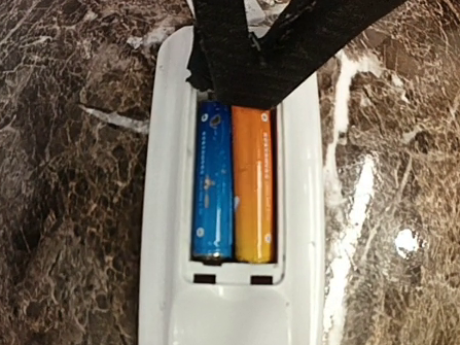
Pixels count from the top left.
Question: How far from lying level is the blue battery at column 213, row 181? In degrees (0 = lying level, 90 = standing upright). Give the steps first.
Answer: Ends: lower column 214, row 261; upper column 213, row 101
Axis, upper to lower (right, down, forward): [0.02, 0.96, -0.27]
Up: [0.06, -0.27, -0.96]
Result: 0°

